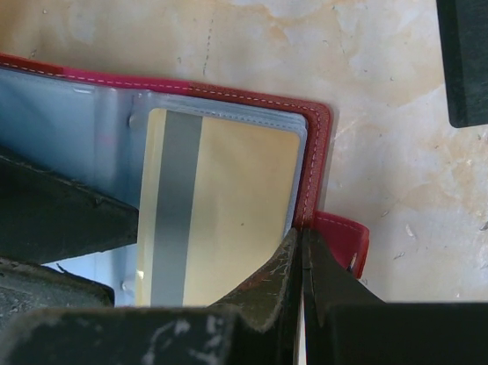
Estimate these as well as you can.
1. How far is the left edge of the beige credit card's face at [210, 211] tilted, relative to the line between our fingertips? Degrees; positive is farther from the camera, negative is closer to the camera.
8
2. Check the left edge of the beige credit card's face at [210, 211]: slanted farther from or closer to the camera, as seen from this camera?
farther
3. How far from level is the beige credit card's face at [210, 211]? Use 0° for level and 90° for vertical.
6 degrees
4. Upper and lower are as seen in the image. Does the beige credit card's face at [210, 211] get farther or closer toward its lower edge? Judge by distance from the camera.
farther
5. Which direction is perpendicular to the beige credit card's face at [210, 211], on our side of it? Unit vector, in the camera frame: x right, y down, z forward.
x=-0.30, y=0.19, z=-0.94
